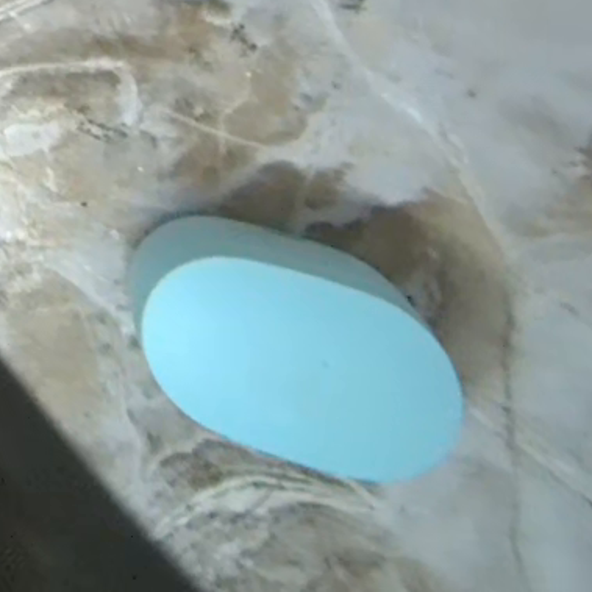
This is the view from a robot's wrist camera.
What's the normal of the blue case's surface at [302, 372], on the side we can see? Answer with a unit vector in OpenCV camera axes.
(0.20, 0.46, -0.87)
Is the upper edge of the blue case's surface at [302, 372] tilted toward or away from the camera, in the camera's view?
toward
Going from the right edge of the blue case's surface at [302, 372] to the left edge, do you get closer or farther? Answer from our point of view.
closer
